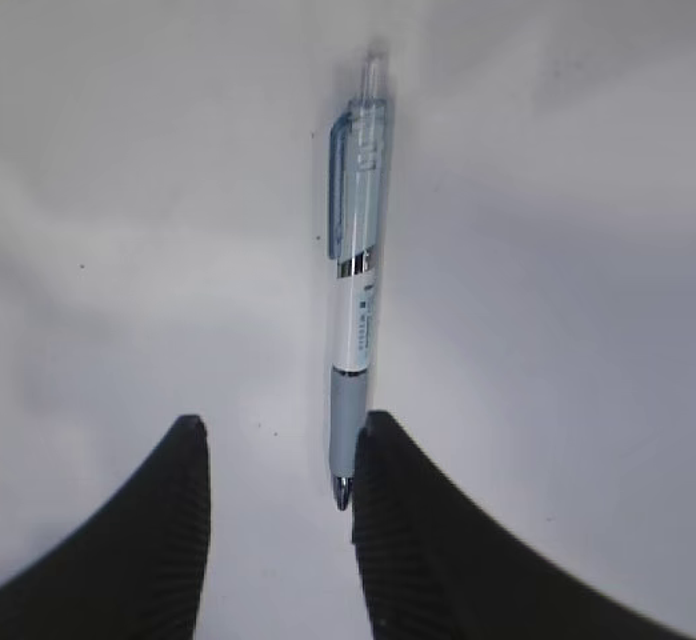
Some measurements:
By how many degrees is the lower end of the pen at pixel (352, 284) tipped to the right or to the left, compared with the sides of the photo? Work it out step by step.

Ends: lower (344, 510); upper (362, 55)
Result: 2 deg left

